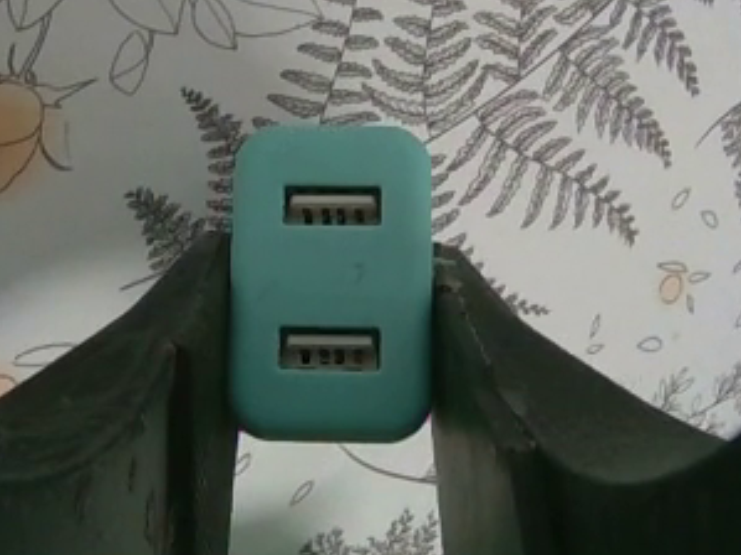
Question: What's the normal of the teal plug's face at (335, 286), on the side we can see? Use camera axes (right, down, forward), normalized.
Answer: x=0.05, y=-0.06, z=-1.00

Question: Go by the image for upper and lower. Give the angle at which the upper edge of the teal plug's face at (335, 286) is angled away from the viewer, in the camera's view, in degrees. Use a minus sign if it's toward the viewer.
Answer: 3

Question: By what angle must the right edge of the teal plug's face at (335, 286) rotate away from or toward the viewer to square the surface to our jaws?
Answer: Turn it 1° toward the viewer.

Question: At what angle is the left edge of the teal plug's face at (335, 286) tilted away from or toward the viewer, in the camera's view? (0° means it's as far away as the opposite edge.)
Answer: 1° toward the viewer.

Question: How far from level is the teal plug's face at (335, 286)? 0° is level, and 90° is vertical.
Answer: 35°.

